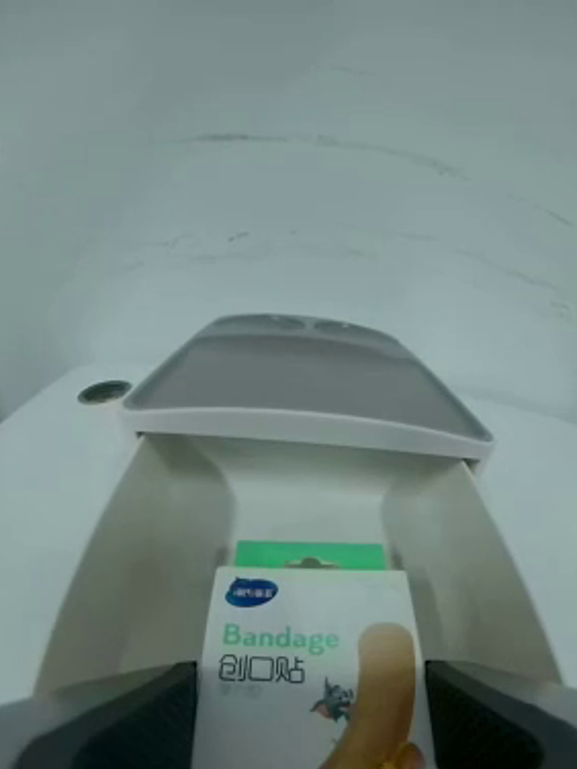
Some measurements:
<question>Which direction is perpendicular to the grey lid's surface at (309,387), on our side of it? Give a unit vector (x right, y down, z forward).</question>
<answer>x=0.08, y=-0.93, z=-0.37</answer>
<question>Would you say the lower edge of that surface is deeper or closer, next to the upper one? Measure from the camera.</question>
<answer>closer</answer>
